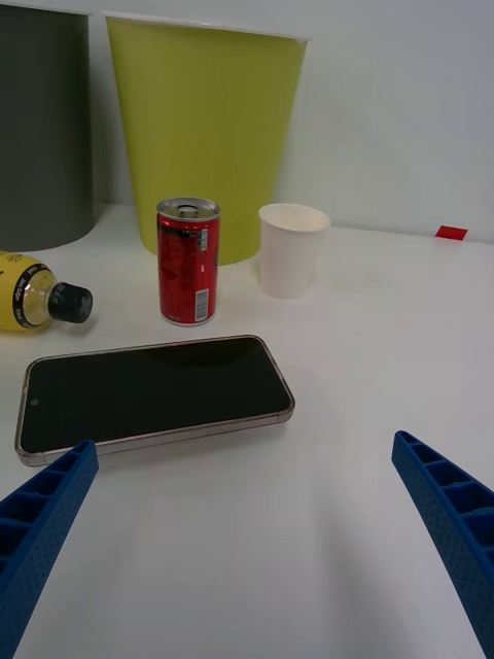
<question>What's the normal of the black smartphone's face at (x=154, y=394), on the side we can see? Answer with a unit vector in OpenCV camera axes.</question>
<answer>x=0.07, y=-0.79, z=-0.61</answer>
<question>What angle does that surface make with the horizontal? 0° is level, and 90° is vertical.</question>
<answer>2°</answer>
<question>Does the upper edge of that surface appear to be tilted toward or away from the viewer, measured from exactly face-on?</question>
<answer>away from the viewer</answer>
